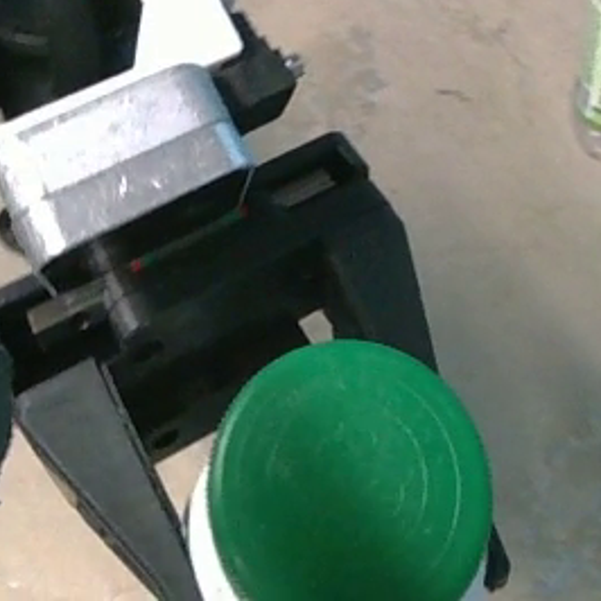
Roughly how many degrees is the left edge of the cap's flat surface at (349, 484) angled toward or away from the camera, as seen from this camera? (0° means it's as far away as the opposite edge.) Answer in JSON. {"direction": "toward", "degrees": 3}
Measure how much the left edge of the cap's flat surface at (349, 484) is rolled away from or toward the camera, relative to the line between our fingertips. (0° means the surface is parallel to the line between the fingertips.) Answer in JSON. {"direction": "toward", "degrees": 2}
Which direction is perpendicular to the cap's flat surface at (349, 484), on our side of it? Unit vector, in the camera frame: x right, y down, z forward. (0.01, -0.30, -0.95)
